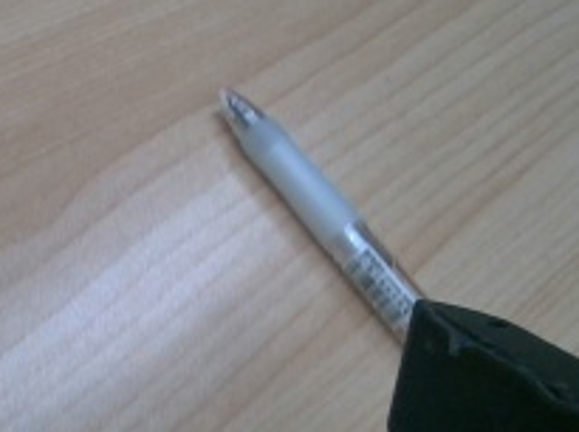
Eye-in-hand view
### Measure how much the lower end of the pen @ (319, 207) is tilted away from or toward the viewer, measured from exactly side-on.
16 degrees toward

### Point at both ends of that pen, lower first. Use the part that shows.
(420, 328) and (221, 91)

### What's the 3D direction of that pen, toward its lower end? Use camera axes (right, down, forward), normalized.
[0.60, 0.75, -0.28]

